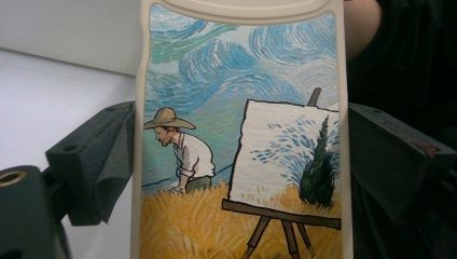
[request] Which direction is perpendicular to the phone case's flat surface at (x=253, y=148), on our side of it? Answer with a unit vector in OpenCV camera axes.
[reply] (0.09, -0.04, -0.99)
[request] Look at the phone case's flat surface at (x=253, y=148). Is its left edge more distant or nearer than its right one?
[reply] Nearer
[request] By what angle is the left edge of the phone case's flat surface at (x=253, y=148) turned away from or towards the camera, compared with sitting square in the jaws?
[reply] Towards the camera by 5°
